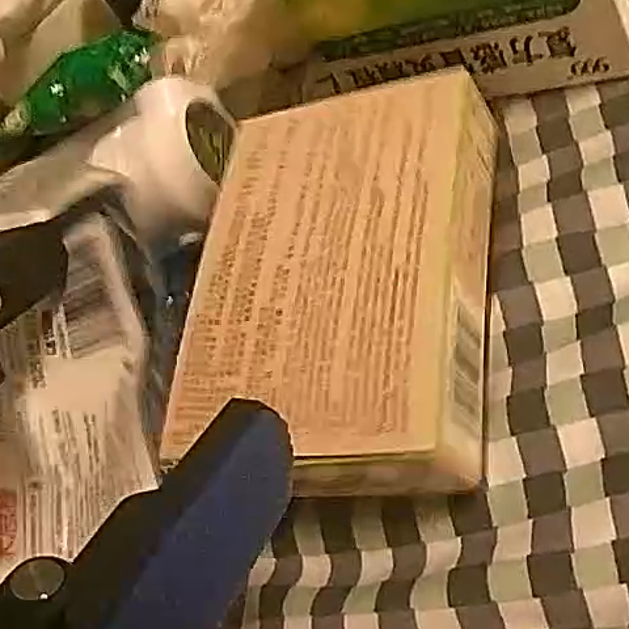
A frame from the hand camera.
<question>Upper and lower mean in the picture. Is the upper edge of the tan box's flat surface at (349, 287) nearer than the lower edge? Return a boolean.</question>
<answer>false</answer>
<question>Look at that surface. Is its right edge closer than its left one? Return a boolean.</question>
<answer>true</answer>
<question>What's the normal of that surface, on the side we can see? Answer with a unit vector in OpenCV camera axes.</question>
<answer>x=-0.47, y=-0.43, z=-0.77</answer>
